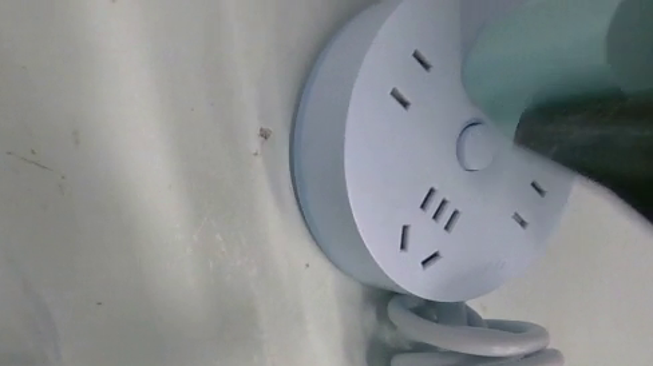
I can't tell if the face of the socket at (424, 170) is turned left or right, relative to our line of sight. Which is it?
right

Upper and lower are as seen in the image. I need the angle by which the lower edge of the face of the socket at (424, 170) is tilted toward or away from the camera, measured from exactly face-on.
toward by 2°

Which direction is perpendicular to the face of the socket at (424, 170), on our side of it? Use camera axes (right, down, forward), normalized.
[0.54, -0.03, -0.84]

